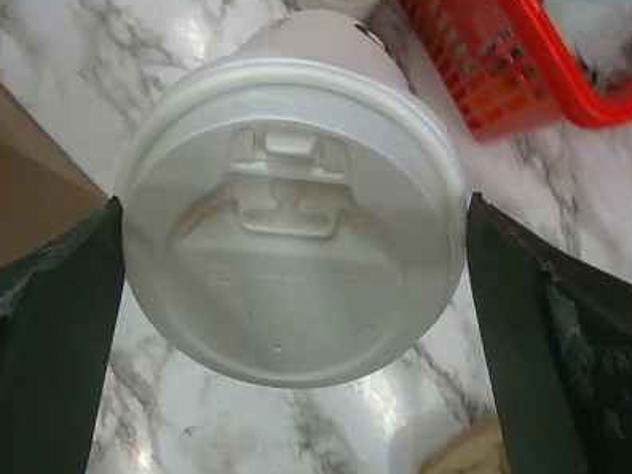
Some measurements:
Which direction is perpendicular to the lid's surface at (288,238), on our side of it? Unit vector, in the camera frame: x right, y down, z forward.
x=-0.07, y=0.58, z=-0.81
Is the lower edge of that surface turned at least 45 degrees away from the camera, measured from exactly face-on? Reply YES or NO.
NO
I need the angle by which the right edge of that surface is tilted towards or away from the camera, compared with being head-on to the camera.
7 degrees towards the camera
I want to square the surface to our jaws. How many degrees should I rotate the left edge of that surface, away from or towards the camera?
turn it 3 degrees towards the camera
